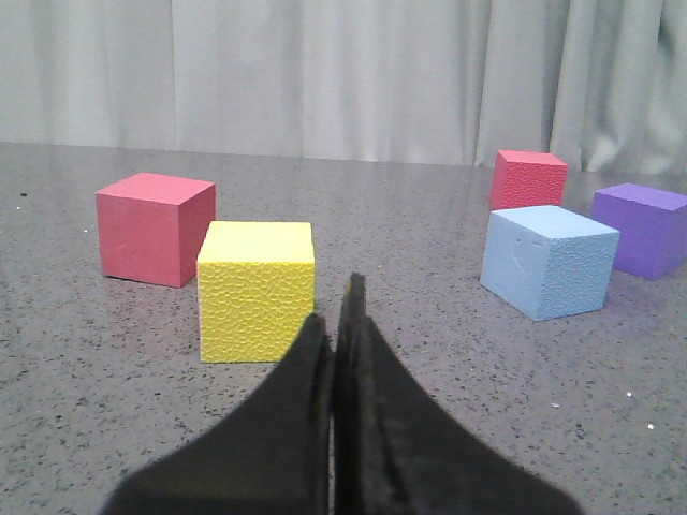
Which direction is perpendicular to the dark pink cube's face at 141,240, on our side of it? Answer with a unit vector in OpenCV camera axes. (-0.19, 0.37, -0.91)
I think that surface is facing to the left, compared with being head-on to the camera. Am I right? yes
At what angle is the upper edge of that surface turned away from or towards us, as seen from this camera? 23 deg towards us
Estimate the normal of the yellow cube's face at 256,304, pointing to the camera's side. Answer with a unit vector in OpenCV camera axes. (0.10, 0.39, -0.92)
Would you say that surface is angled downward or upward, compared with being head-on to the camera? downward
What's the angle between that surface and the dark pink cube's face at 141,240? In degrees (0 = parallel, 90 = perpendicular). 17 deg
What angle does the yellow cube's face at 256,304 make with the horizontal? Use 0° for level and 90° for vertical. 90 deg
